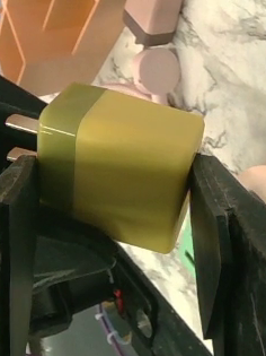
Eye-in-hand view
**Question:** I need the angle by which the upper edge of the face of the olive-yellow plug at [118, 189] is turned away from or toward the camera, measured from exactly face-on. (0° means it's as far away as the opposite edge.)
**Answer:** Toward the camera by 39 deg

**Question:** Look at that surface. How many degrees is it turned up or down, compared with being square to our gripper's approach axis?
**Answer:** Up by 22 deg

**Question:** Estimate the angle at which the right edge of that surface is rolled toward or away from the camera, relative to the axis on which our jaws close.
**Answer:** Toward the camera by 13 deg

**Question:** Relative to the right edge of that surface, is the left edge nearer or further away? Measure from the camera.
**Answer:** Further away

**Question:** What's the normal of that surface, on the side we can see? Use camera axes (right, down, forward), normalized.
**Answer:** [-0.23, 0.59, -0.78]

